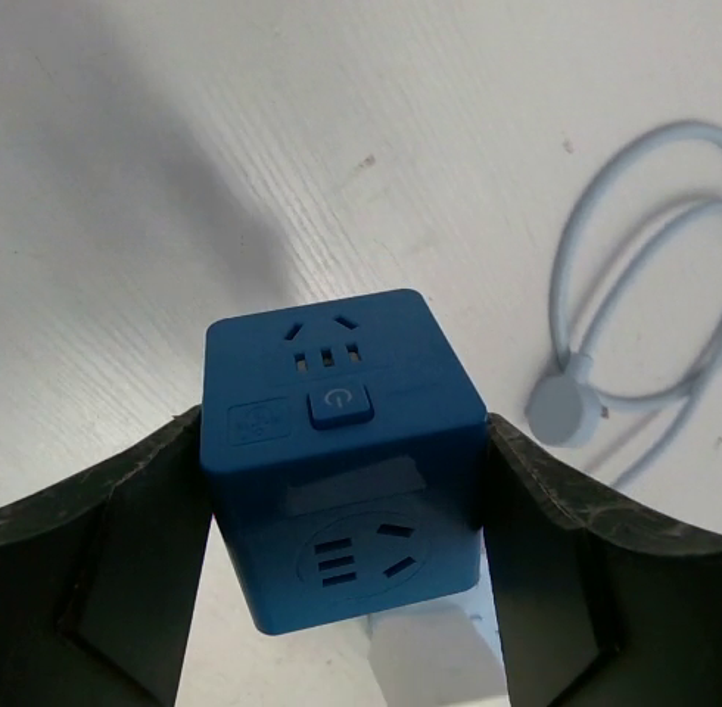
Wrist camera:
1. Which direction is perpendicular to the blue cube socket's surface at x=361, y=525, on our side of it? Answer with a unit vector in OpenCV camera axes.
x=0.18, y=0.53, z=-0.83
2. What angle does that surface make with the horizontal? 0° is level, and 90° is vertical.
15°
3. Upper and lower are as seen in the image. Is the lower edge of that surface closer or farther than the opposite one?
farther
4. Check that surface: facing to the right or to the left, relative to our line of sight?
right
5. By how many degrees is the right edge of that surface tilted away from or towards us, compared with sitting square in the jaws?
12° away
